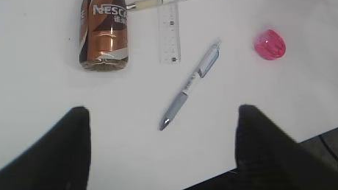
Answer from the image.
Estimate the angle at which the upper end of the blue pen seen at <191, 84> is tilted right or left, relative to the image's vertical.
35 degrees right.
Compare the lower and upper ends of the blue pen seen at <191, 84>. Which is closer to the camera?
Lower.
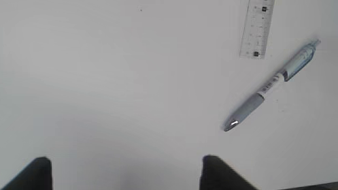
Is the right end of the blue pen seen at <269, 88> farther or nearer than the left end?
Farther.
